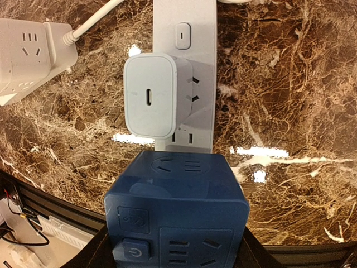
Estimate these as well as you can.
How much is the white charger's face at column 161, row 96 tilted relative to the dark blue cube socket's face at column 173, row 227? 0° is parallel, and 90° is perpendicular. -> 14 degrees
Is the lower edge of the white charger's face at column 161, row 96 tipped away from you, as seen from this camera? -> yes
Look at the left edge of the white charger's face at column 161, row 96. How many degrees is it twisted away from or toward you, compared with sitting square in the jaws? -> away from me by 15 degrees
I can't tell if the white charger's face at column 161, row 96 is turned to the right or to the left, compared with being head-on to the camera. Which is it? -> to the left
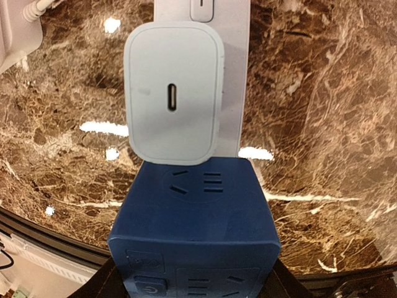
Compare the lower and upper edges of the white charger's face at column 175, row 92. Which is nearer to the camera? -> the upper edge
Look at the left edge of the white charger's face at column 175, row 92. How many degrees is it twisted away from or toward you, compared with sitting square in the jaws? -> away from me by 3 degrees
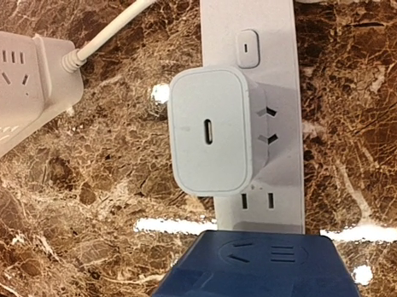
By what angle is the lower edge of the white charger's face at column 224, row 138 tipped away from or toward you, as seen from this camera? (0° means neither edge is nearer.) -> away from me by 4 degrees
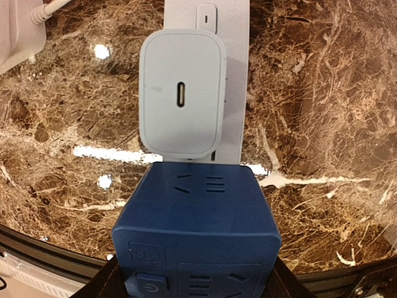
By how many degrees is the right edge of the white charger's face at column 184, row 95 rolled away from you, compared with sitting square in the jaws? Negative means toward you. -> -1
